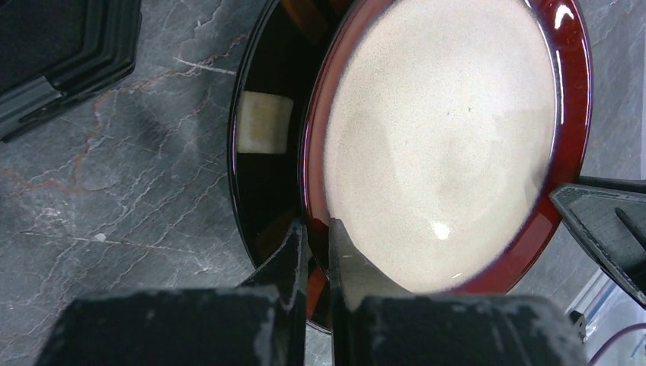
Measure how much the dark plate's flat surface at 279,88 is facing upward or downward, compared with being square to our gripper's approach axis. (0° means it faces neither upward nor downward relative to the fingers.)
upward by 32°
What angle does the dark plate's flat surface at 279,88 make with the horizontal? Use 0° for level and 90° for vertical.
5°
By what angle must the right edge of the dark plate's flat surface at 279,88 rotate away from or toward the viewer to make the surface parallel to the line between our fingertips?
turn it toward the viewer by 26°
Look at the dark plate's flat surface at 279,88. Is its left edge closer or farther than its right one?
closer
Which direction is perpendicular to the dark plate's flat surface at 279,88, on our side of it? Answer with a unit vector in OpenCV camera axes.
(0.43, 0.28, -0.86)
